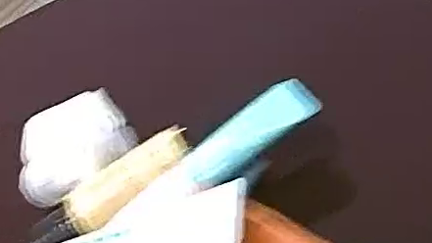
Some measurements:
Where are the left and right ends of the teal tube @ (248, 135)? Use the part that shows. (188, 183) and (310, 89)
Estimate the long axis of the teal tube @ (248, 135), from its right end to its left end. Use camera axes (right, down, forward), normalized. x=-0.81, y=0.58, z=-0.08
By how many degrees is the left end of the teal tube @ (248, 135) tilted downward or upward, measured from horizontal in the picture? 38 deg down
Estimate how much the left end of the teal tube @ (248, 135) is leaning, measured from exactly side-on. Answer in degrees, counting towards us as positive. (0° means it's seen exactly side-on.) 6
